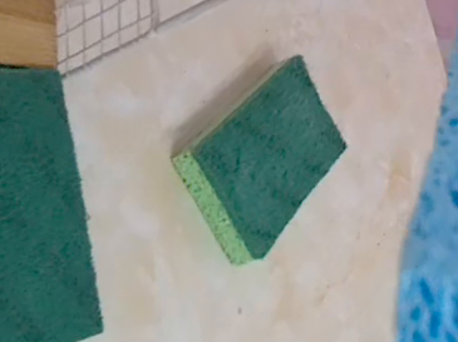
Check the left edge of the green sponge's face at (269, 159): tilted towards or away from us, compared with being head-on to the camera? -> towards us
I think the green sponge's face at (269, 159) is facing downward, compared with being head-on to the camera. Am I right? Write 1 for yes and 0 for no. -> 0
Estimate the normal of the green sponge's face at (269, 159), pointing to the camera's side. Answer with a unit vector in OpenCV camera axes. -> x=0.69, y=-0.21, z=-0.69
